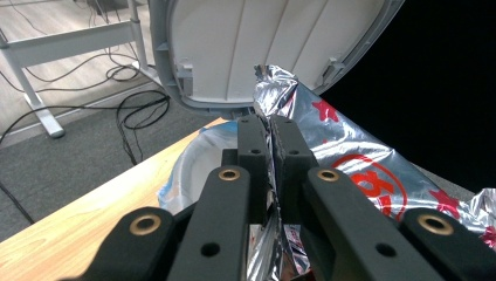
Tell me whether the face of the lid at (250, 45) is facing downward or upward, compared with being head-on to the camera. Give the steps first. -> Normal (right, down, forward): (0.24, 0.87, -0.44)
Result: down
